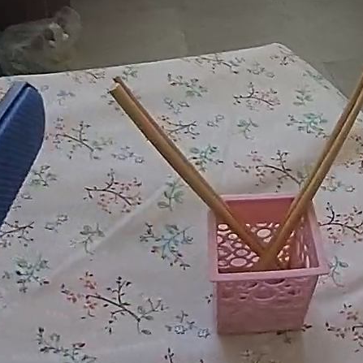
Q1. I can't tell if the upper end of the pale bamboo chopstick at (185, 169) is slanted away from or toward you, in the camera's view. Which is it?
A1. toward me

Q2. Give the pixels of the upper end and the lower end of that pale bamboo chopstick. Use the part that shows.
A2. (111, 81) and (263, 253)

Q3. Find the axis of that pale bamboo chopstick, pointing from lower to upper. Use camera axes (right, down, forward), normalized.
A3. x=-0.55, y=-0.64, z=-0.54

